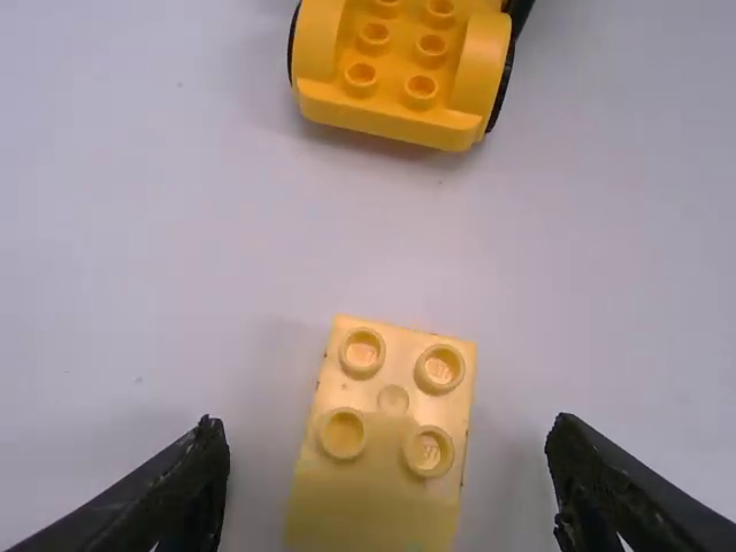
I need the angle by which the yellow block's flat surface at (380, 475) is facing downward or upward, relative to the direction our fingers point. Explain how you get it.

Normal (right, down, forward): [0.02, -0.33, -0.94]
Fingers: [0.02, -0.43, 0.90]
Result: upward by 45 deg

